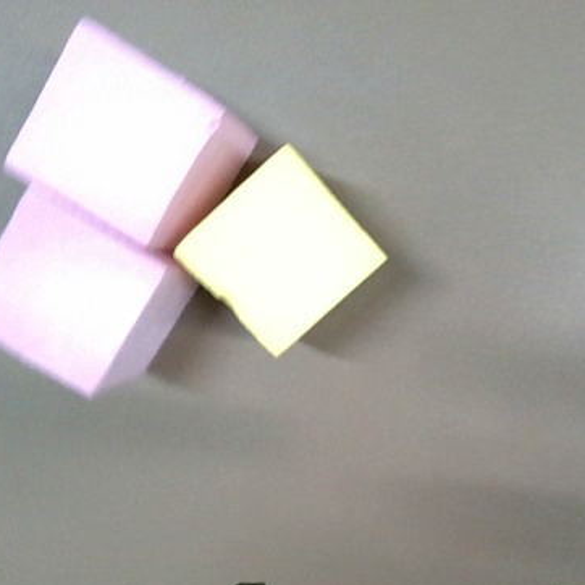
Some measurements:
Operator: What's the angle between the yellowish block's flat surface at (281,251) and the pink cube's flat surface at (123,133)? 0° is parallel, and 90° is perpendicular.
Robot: 1 deg
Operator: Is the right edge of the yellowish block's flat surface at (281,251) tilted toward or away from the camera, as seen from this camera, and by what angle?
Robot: Toward the camera by 10 deg
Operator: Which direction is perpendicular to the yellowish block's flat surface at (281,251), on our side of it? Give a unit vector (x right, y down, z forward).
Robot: x=-0.17, y=0.05, z=-0.98
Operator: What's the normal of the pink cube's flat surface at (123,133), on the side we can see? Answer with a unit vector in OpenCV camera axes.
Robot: x=-0.16, y=0.03, z=-0.99
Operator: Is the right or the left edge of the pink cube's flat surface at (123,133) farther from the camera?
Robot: The left edge
